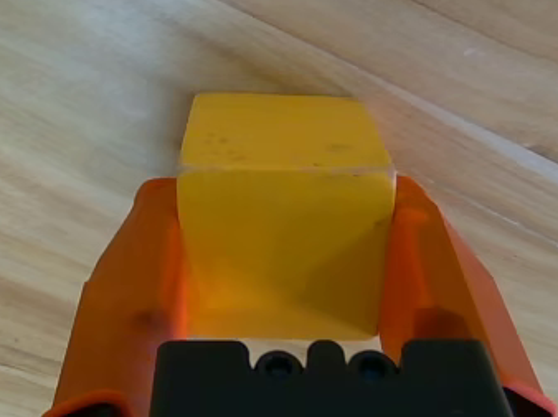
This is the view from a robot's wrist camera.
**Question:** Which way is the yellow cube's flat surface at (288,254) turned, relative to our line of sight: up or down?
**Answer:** Down.

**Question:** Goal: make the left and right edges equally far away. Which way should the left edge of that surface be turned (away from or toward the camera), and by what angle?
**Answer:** Turn it 4° away from the camera.

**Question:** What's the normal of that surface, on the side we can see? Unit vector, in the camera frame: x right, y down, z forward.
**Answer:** [0.04, 0.54, -0.84]

